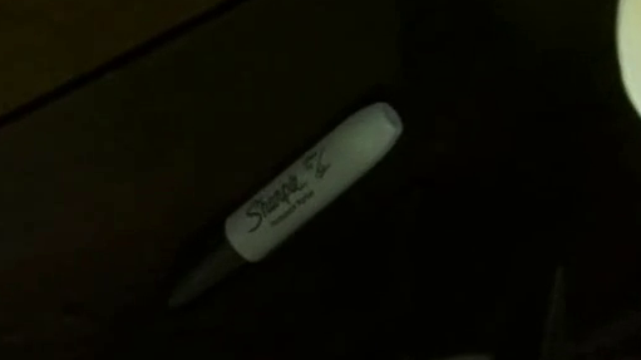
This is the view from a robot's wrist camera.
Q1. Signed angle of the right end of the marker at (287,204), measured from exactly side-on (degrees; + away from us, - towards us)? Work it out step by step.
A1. Ends: right (395,111); left (169,306)
Axis, left to right (right, down, forward): (0.61, -0.56, -0.56)
Result: -37

